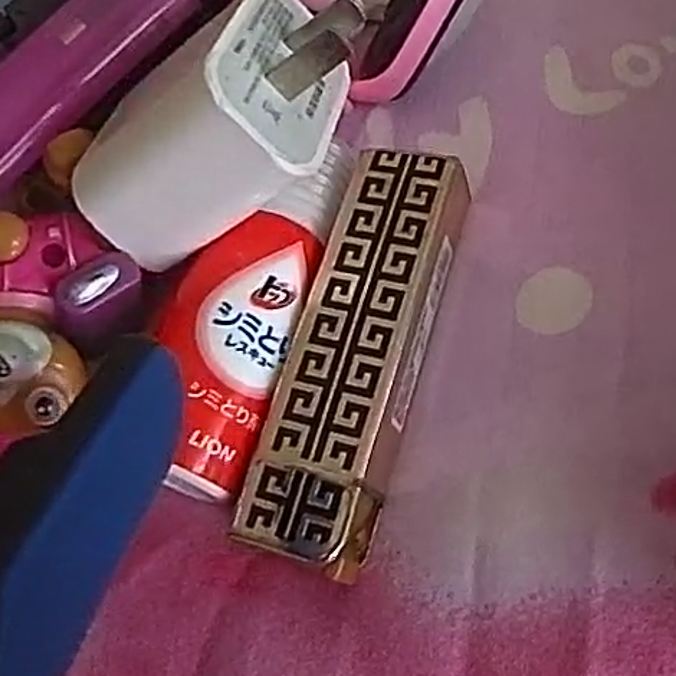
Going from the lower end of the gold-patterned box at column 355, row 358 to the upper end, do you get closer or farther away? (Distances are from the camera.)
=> farther away
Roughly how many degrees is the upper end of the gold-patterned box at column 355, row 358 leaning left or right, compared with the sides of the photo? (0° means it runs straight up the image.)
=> 16 degrees right
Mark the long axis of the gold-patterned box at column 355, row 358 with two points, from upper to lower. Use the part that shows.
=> column 416, row 145 and column 298, row 569
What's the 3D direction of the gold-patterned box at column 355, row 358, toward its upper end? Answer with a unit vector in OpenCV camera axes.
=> [0.27, -0.92, 0.28]
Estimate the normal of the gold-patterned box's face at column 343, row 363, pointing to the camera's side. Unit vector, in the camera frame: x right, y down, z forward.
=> [-0.20, -0.35, -0.92]
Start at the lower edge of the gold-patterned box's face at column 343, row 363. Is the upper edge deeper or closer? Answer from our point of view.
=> deeper
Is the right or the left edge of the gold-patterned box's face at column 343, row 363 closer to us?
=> right
